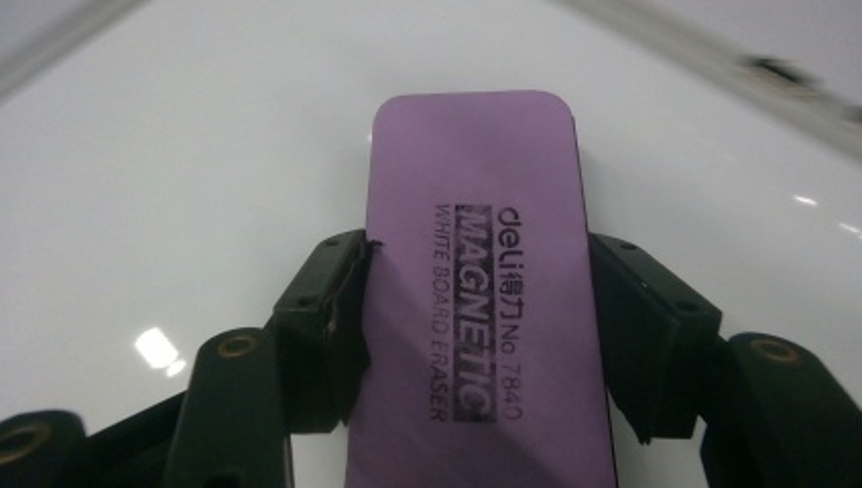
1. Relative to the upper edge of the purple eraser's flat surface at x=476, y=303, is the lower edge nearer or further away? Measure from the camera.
Nearer.
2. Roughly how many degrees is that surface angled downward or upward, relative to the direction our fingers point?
37° upward.
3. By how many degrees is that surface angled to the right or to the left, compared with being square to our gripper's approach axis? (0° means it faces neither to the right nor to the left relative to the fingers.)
7° to the left.
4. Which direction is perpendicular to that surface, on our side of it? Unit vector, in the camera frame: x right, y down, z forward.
(-0.09, -0.32, -0.94)
